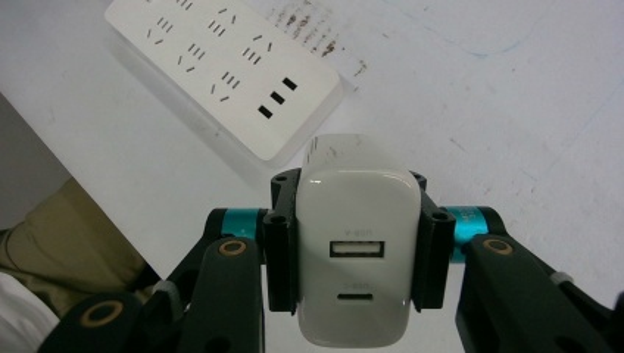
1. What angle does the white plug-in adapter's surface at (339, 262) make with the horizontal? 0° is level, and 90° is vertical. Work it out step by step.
Normal (right, down, forward): x=-0.01, y=0.29, z=-0.96
Up: x=-0.18, y=-0.16, z=-0.97
Result: 28 degrees
